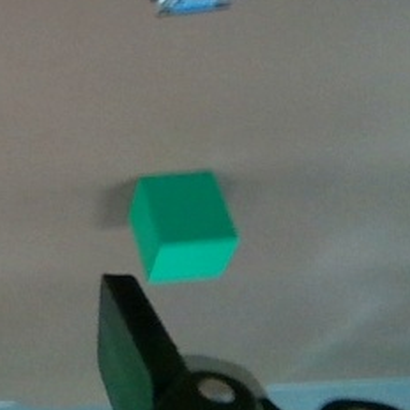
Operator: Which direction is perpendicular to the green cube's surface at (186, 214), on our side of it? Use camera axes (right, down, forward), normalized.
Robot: x=0.23, y=-0.51, z=-0.83
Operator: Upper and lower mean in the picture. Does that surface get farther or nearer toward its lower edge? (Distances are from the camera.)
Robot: Nearer
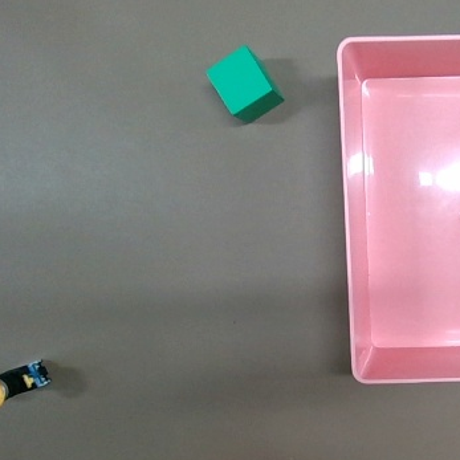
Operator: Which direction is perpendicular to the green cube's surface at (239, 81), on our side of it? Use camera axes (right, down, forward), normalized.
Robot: x=-0.33, y=0.03, z=-0.94
